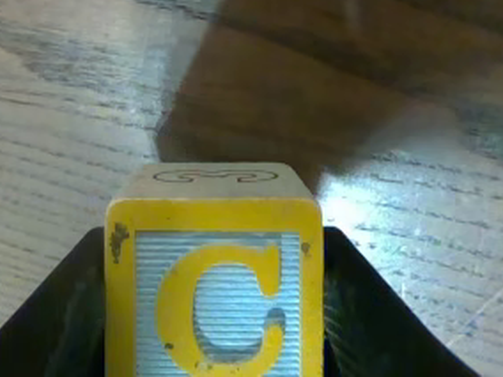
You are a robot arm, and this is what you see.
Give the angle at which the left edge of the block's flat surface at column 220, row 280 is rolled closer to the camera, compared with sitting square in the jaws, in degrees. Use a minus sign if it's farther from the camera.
0

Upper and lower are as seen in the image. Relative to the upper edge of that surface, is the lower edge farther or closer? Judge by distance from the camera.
Farther

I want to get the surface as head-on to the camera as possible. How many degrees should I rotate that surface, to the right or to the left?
Turn it to the left by 1 deg

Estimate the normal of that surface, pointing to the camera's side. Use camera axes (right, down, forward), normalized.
(0.07, 0.16, -0.98)

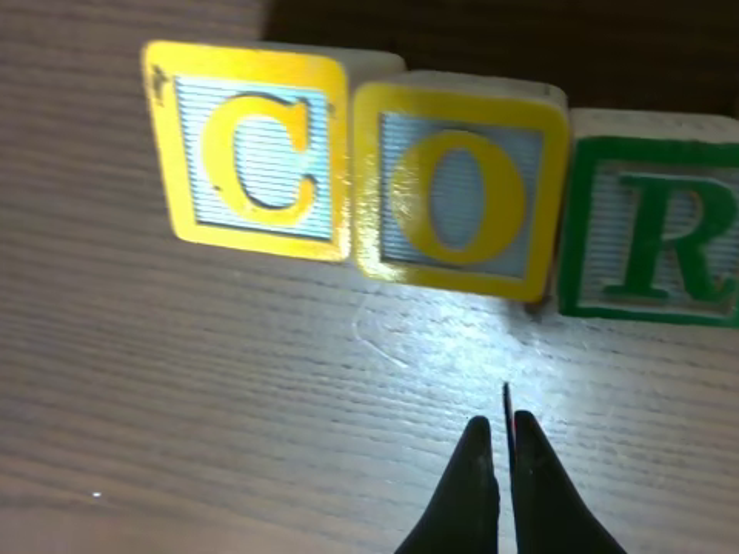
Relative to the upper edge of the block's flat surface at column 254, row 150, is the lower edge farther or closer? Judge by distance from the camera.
Farther

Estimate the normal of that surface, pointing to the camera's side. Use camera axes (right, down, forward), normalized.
(-0.33, 0.40, -0.85)

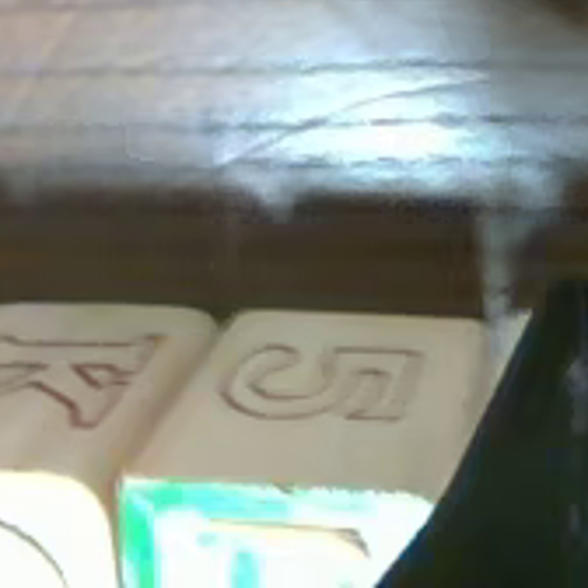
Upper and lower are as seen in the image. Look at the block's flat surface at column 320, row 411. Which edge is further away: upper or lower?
The upper edge

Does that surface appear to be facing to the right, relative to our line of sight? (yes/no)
No

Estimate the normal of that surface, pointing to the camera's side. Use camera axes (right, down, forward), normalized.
(-0.10, -0.86, -0.49)

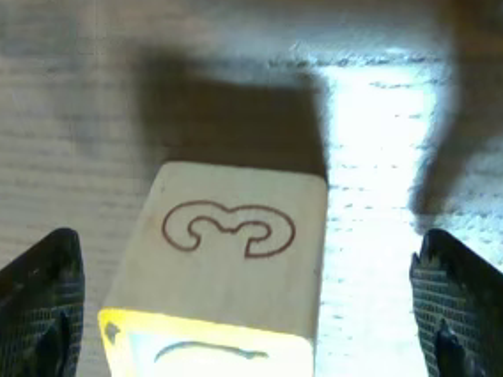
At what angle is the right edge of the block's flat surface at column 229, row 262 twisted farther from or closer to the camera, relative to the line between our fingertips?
Closer to the camera by 4 deg

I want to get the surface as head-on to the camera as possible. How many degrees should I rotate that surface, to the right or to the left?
Turn it to the right by 6 deg

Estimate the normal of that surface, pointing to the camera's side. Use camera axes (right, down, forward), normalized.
(-0.06, -0.66, -0.75)

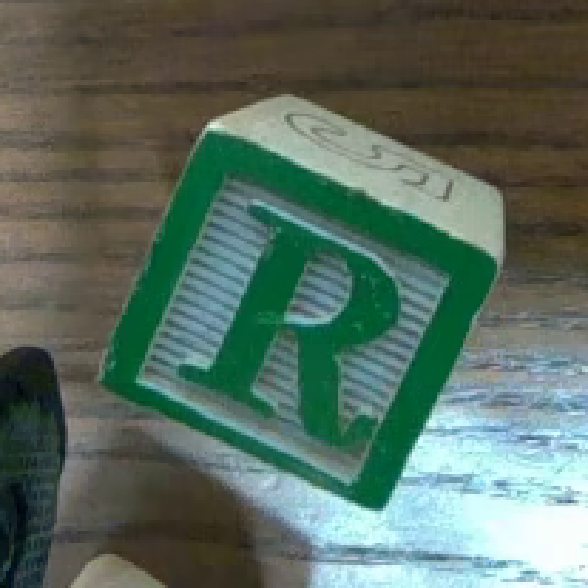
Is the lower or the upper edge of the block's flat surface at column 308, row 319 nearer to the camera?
The upper edge

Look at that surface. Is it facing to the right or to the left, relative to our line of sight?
To the left

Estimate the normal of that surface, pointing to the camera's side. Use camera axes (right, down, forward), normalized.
(-0.20, 0.30, -0.93)

